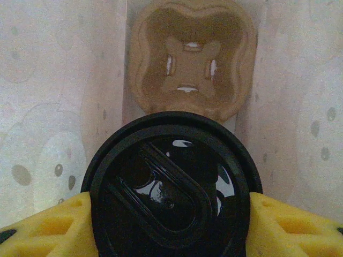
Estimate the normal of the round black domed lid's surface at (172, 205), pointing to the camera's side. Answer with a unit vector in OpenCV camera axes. x=-0.04, y=-0.07, z=-1.00
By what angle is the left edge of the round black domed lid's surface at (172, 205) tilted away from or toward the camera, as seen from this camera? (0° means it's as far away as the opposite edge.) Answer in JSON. {"direction": "away", "degrees": 2}
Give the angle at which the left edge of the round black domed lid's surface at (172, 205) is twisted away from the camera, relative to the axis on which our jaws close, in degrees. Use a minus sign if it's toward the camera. 2
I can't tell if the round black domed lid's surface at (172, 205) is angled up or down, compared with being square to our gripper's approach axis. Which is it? Up
